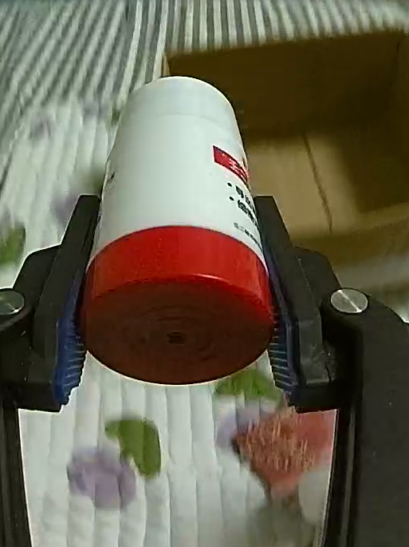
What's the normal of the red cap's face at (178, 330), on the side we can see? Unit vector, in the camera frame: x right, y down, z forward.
[0.02, 0.75, -0.66]

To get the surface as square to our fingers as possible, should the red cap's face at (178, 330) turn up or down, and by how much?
turn it 11° up

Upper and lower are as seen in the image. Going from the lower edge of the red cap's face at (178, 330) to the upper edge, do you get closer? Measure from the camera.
yes

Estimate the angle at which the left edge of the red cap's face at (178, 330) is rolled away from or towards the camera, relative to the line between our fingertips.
2° away

